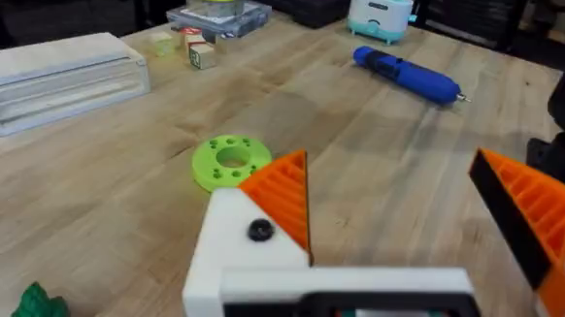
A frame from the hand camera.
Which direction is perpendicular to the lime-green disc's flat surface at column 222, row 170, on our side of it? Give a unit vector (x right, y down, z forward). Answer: x=0.08, y=-0.76, z=-0.64
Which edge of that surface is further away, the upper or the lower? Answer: The upper edge
